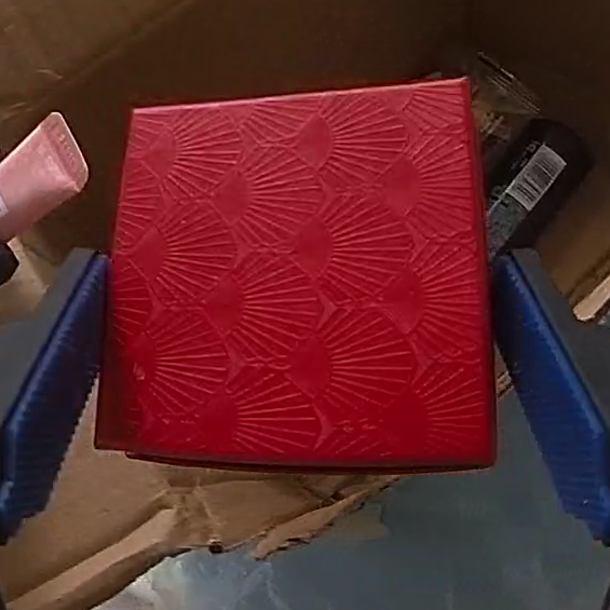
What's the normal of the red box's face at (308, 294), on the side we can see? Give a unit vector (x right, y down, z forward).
[-0.21, -0.16, -0.97]
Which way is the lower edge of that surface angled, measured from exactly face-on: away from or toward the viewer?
toward the viewer
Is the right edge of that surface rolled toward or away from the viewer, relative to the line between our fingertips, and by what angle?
toward the viewer by 13°
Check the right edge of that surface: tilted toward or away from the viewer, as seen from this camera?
toward the viewer
